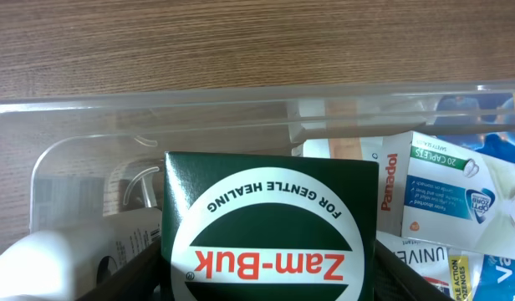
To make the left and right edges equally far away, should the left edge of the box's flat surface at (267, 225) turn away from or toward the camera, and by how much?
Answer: turn it 3° away from the camera
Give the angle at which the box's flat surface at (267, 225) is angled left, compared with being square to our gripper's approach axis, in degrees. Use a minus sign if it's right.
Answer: -4
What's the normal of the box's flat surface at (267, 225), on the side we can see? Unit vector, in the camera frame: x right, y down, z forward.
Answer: [0.02, -0.06, -1.00]
